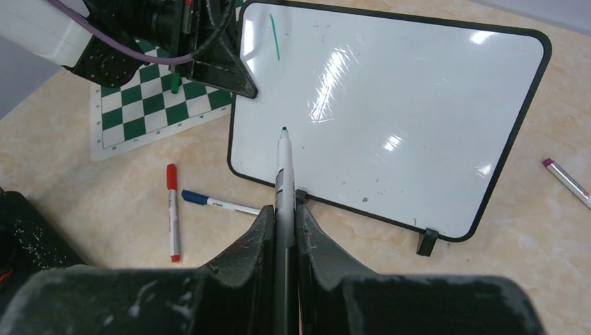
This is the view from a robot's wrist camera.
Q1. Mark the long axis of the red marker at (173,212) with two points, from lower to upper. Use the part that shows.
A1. (175,262) and (170,164)

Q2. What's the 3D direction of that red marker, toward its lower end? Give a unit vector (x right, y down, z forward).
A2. (0.22, 0.88, -0.43)

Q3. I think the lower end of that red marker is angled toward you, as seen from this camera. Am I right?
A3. Yes.

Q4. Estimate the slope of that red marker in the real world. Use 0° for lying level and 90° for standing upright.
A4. 0 degrees.

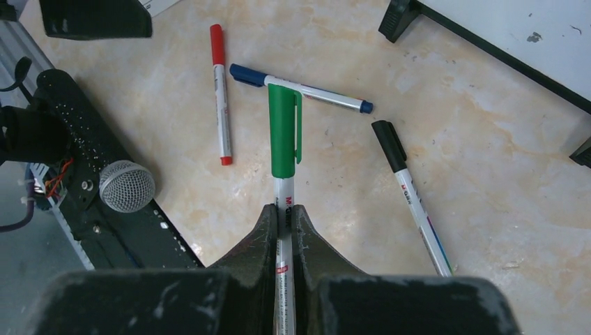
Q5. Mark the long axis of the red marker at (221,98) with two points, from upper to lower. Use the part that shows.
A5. (216,24) and (226,165)

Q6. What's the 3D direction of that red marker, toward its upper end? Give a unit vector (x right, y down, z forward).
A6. (-0.10, -0.99, 0.12)

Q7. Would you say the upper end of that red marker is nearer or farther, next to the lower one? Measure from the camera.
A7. Farther.

